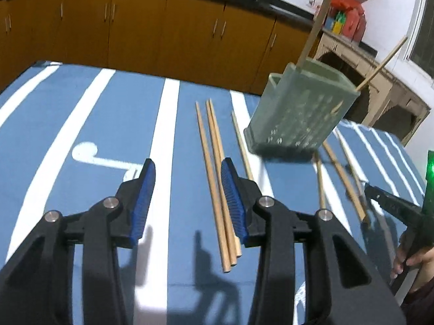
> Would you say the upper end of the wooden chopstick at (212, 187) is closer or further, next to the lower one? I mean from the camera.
Further.
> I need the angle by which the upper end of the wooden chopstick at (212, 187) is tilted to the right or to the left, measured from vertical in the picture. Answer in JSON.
{"direction": "left", "degrees": 10}
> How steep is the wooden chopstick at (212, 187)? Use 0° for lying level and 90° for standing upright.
1 degree.
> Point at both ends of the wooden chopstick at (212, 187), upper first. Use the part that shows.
(196, 102) and (227, 272)
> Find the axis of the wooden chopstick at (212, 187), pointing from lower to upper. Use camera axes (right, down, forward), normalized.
(-0.18, -0.79, 0.59)
